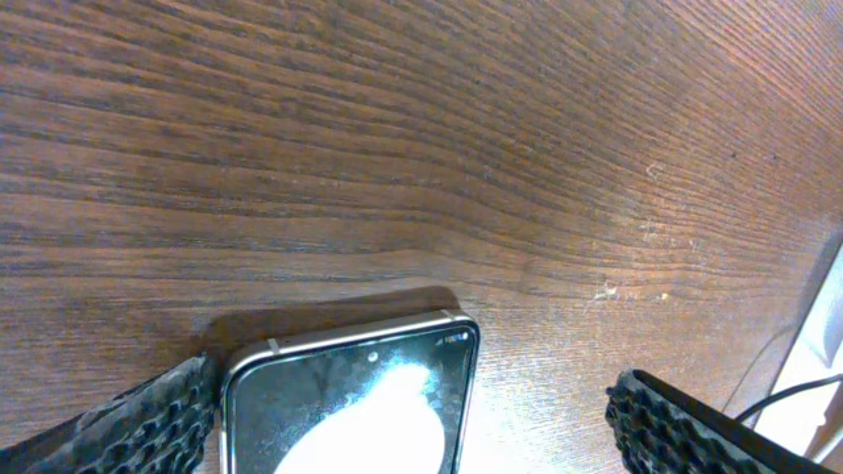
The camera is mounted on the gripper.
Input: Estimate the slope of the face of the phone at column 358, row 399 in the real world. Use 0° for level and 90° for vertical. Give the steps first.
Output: Normal (right, down, forward): (0.51, 0.29, -0.81)
Up: (0.51, 0.30, -0.81)
Result: 0°.
